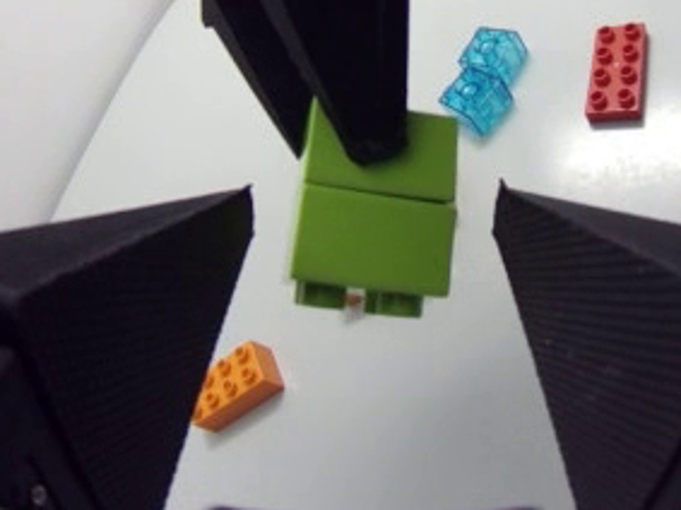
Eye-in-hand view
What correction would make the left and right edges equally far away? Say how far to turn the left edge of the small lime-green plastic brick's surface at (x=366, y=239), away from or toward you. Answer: turn it 5° away from me
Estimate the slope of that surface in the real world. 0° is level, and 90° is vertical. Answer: 46°
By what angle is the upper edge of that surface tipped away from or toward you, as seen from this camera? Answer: 1° away
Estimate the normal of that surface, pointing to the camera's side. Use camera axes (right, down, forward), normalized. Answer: [0.04, 0.01, -1.00]
